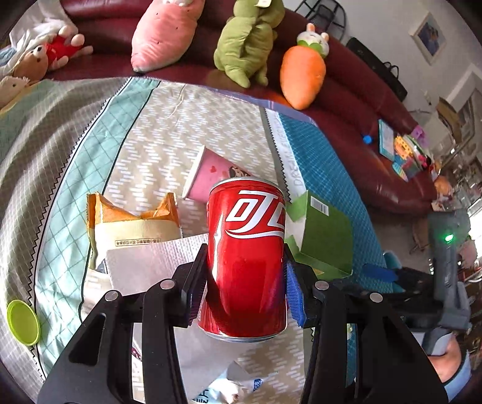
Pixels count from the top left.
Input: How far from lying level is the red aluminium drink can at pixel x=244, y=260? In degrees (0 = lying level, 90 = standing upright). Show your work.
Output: Ends: upper x=247, y=177; lower x=240, y=342
Axis, lower to upper (right, down, forward): (0.04, -0.92, 0.39)
Up: (0.37, -0.51, -0.78)
Result: 11°
